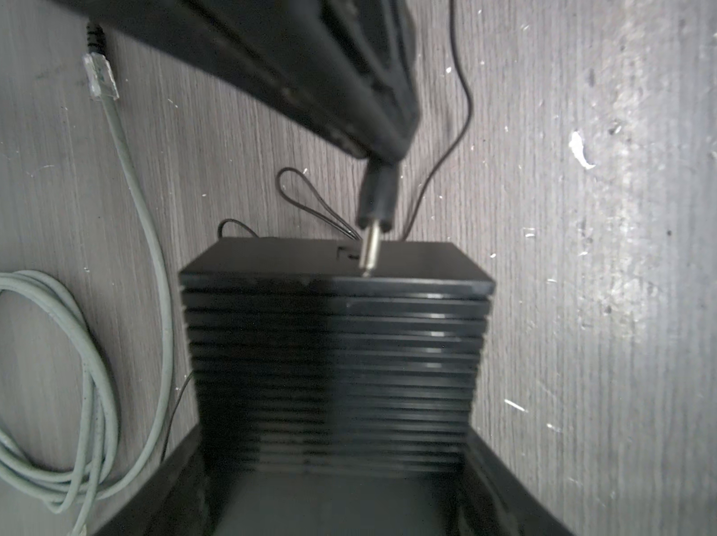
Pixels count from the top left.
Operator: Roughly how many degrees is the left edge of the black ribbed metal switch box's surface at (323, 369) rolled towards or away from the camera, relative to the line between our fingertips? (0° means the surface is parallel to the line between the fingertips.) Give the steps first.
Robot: Normal (right, down, forward): x=0.05, y=0.31, z=-0.95
Line between the fingertips: x=0.99, y=-0.01, z=0.11
Result: Away by 3°.
